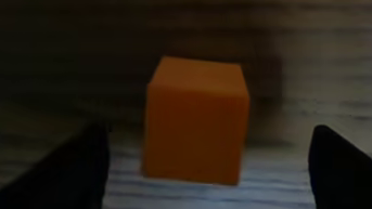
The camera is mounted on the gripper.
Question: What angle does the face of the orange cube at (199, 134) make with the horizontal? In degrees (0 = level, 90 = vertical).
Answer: 2 degrees

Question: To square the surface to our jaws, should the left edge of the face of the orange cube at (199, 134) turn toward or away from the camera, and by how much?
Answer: Turn it away from the camera by 4 degrees

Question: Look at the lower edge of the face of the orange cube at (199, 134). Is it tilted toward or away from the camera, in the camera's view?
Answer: Away

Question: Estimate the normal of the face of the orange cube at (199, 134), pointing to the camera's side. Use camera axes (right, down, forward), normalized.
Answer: x=-0.04, y=0.35, z=-0.94

